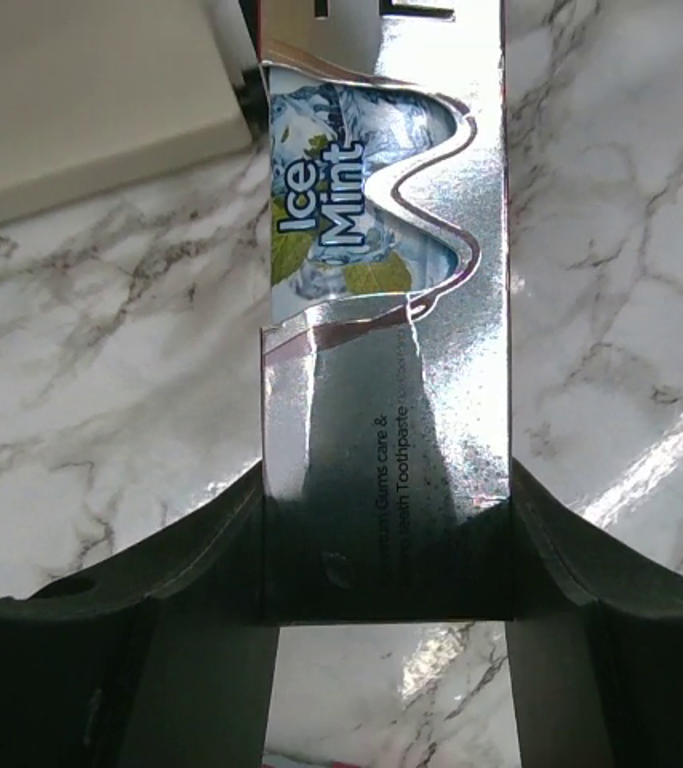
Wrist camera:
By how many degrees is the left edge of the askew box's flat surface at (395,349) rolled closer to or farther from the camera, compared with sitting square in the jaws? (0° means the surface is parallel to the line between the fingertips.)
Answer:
closer by 3 degrees
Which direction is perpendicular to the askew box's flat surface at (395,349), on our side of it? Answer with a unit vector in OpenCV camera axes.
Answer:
x=-0.09, y=-0.02, z=-1.00
